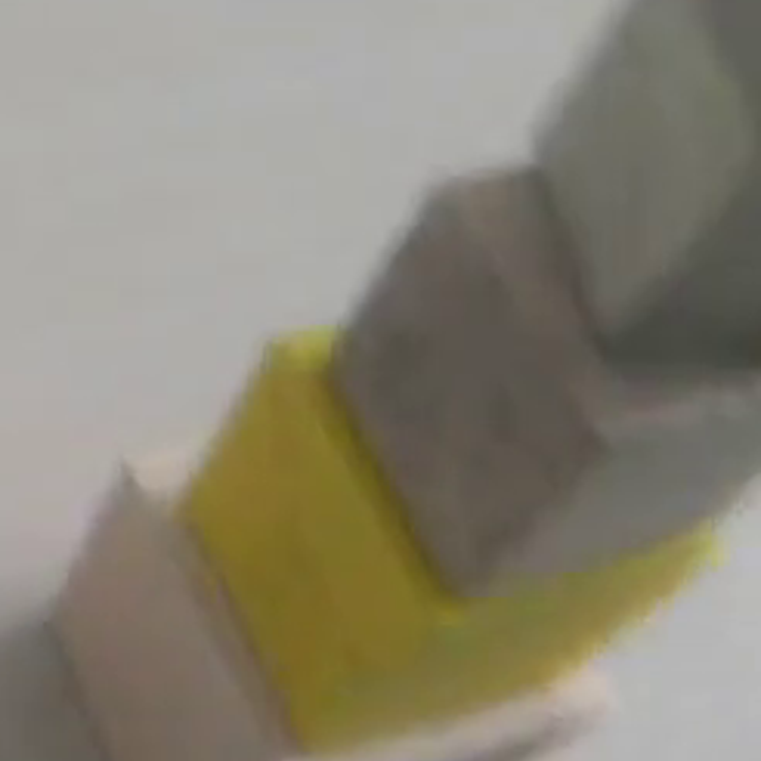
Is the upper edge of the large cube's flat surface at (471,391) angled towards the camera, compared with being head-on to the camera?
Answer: yes
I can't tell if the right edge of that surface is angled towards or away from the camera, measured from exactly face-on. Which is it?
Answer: towards the camera
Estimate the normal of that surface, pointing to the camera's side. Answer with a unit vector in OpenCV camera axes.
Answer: (-0.79, 0.19, -0.58)
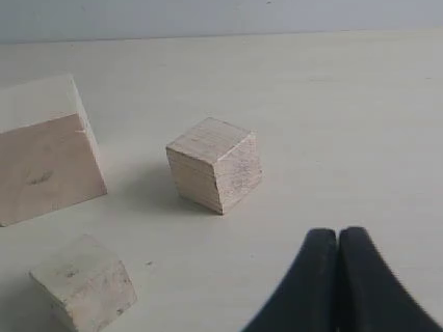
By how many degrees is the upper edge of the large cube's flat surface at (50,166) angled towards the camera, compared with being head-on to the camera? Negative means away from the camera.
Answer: 32
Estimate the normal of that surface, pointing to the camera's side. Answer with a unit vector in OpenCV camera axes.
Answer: (0.28, 0.54, -0.80)
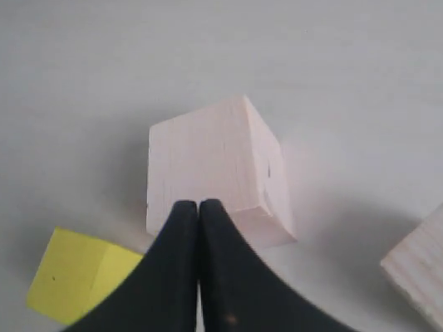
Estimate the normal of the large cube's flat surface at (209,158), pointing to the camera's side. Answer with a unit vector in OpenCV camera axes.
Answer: (-0.41, -0.40, -0.82)
